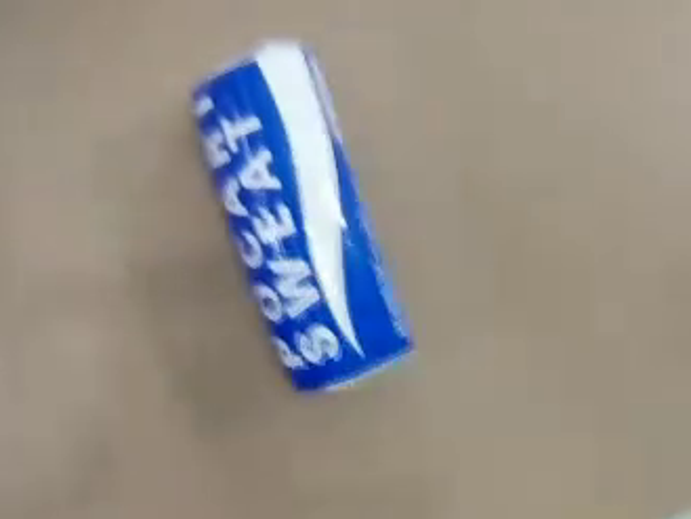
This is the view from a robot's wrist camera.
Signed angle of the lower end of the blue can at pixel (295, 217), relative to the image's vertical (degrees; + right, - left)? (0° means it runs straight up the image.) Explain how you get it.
Ends: lower (352, 381); upper (242, 51)
Result: 18
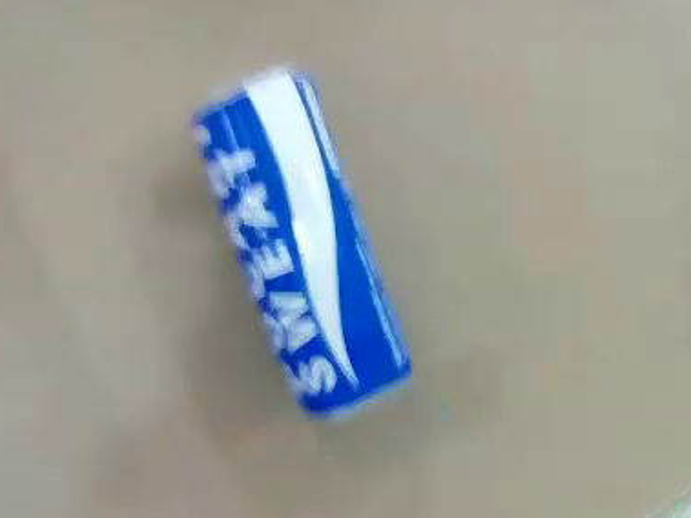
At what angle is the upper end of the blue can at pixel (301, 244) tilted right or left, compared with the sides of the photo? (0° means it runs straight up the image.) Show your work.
Ends: upper (246, 79); lower (361, 406)
Result: Left by 19 degrees
